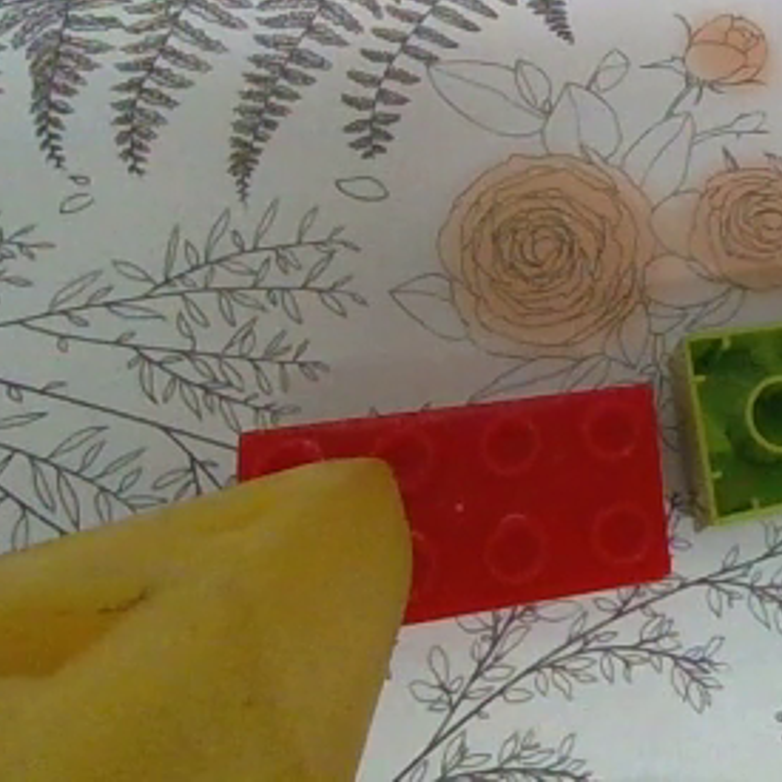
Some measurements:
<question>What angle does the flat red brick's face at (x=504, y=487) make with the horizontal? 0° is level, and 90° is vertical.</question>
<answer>1°</answer>
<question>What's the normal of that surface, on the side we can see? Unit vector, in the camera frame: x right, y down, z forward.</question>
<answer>(-0.09, -0.16, -0.98)</answer>
